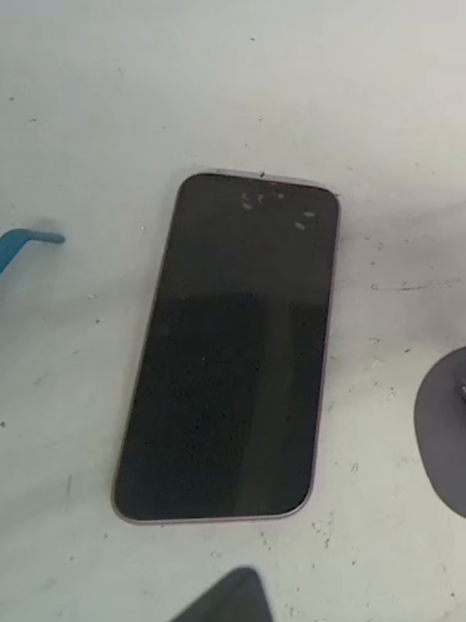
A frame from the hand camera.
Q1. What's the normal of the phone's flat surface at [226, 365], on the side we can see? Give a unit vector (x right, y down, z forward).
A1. [-0.05, -0.34, -0.94]

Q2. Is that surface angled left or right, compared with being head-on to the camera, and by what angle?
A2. left by 3°

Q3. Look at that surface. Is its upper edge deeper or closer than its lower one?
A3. deeper

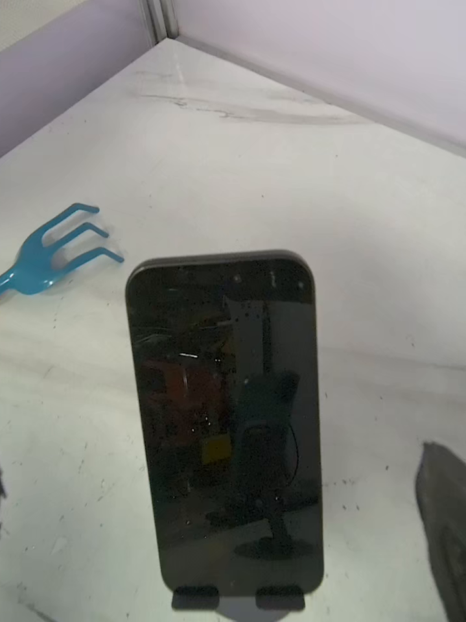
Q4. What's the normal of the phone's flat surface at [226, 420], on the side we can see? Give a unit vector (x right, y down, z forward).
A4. [-0.02, 0.43, -0.90]

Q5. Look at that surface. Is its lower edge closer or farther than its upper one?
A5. farther

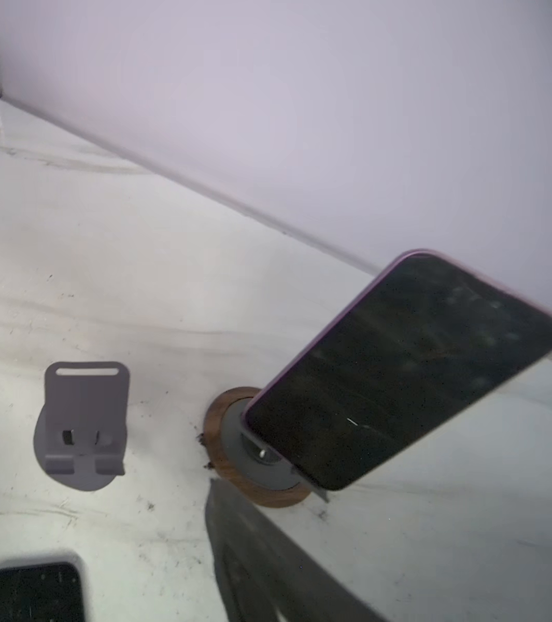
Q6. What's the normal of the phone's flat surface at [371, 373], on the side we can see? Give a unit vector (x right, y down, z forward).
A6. [-0.09, 0.25, -0.96]

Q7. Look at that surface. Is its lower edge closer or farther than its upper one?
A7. farther

